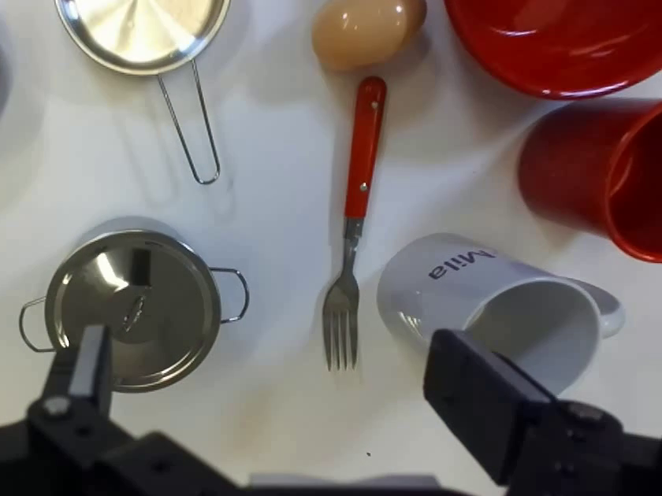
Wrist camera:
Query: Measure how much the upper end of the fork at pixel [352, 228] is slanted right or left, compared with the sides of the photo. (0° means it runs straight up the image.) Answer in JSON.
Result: {"direction": "right", "degrees": 8}
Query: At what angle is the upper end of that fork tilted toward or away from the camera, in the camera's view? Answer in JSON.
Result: {"direction": "toward", "degrees": 16}
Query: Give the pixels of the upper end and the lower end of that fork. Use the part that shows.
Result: [374, 76] and [332, 370]
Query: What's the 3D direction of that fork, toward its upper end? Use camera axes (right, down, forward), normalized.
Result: [0.11, -0.95, -0.29]
